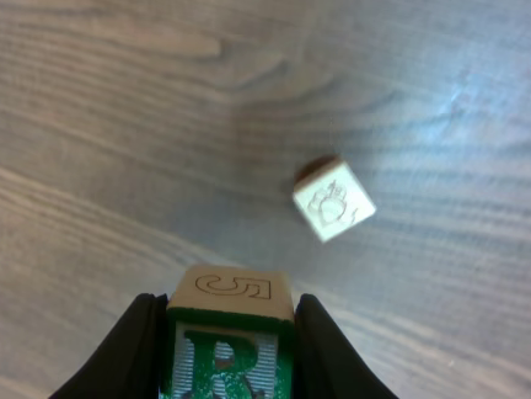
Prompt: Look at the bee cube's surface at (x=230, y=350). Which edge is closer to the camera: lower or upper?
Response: the upper edge

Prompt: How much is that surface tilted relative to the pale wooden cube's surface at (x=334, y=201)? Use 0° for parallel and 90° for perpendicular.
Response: 12°

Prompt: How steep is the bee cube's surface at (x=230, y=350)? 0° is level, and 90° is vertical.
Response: 12°

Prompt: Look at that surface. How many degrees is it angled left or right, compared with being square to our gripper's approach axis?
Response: 6° left

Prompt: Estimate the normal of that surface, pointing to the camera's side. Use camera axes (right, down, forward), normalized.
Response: (0.02, 0.07, -1.00)

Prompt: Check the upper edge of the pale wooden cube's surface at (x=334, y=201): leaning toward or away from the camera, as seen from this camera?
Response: toward the camera

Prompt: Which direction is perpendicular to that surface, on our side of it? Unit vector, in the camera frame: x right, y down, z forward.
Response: (-0.12, 0.22, -0.97)

